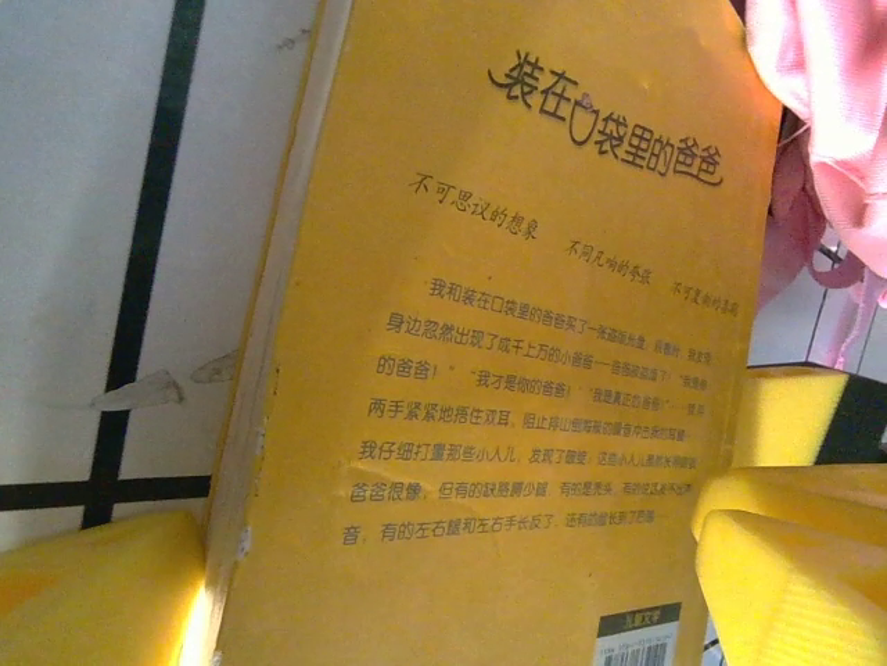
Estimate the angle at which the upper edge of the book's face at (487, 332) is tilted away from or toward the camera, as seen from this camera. Toward the camera by 6 degrees
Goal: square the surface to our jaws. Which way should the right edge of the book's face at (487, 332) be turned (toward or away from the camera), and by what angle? Turn it toward the camera by 33 degrees
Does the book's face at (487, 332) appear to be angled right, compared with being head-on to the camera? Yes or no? Yes
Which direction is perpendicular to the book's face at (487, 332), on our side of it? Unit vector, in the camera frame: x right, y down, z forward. (0.54, 0.08, -0.84)
